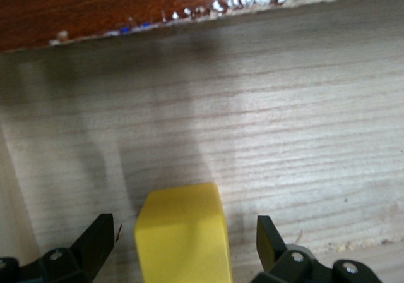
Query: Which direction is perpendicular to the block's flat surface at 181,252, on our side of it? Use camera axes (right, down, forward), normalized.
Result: [0.02, 0.15, -0.99]
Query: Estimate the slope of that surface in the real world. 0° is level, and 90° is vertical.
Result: 4°.
